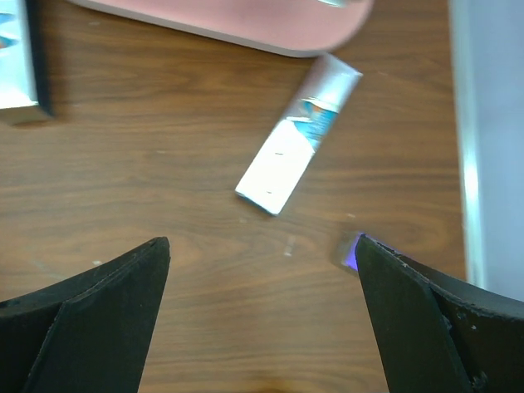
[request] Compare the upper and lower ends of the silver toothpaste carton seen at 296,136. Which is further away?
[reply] upper
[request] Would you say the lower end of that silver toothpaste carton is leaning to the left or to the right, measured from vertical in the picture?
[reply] left
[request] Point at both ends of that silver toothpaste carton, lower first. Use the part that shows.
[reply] 255,204 and 341,61
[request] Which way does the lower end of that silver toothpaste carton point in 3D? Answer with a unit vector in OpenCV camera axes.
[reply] (-0.51, 0.85, -0.14)
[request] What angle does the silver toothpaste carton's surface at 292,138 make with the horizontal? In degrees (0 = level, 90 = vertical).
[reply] 1 degree
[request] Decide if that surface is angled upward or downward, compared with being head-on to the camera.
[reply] up
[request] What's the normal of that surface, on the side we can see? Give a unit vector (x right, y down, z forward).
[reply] (0.12, -0.09, -0.99)
